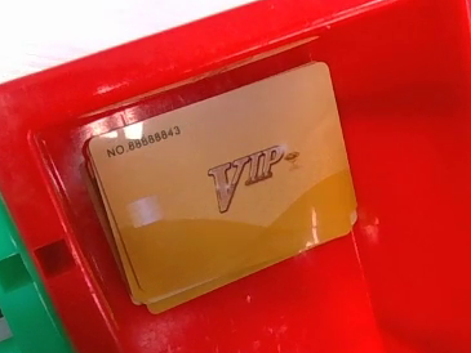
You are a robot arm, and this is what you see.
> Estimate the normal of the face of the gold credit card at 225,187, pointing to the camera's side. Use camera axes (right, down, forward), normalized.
x=0.35, y=0.08, z=-0.93
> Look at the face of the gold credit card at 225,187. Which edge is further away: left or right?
right
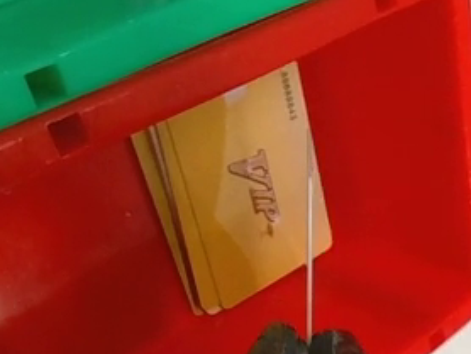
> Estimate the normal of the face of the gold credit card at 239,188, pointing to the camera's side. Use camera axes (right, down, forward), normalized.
x=0.52, y=0.23, z=-0.82
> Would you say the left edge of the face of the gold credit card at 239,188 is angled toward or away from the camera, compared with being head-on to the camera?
toward
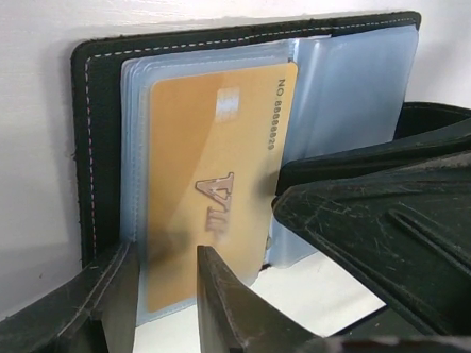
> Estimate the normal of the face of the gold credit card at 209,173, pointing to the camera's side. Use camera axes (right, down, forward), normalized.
x=0.62, y=0.40, z=-0.67
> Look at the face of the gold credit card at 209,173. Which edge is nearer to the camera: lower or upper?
upper
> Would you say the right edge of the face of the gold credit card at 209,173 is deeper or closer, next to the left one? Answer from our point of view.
deeper
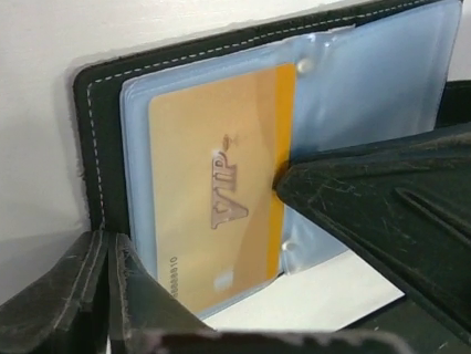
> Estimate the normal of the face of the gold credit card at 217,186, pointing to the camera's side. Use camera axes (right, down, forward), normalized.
x=0.61, y=0.38, z=-0.69
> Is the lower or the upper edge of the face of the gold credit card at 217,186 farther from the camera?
lower
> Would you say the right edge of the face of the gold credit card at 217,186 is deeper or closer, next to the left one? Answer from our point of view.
deeper
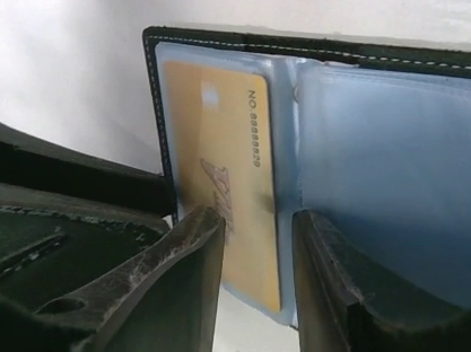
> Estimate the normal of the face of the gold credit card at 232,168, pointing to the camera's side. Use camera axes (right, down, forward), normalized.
x=-0.75, y=0.32, z=-0.58
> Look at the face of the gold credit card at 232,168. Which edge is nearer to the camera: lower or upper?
upper
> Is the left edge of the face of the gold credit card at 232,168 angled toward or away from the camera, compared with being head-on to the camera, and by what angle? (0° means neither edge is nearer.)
away by 53 degrees
